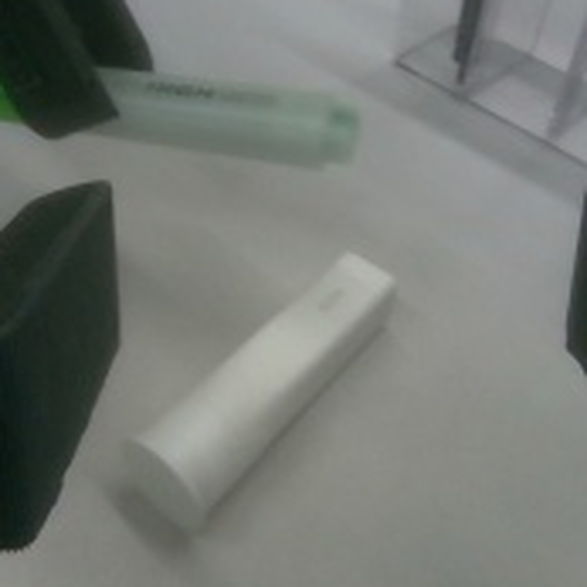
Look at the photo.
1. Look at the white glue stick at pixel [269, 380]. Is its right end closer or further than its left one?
Further
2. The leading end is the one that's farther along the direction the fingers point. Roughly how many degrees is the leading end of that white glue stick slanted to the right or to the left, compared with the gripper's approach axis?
40 degrees to the right
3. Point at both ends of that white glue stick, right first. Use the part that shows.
[382, 270] and [146, 498]
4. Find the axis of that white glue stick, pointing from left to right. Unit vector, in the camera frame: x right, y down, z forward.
x=0.61, y=-0.53, z=0.59
